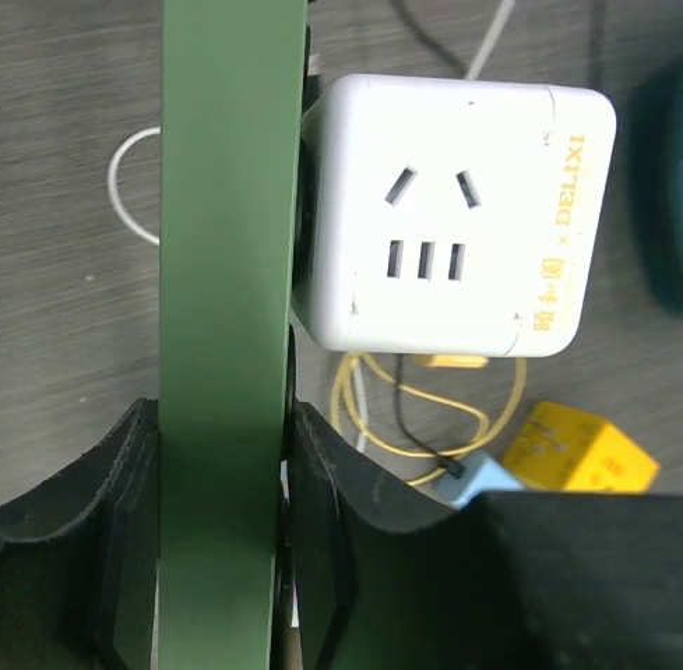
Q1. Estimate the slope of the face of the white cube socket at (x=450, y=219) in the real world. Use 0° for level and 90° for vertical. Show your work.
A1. Normal (right, down, forward): x=0.18, y=0.21, z=-0.96
Up: x=0.41, y=0.11, z=-0.91
Result: 14 degrees.

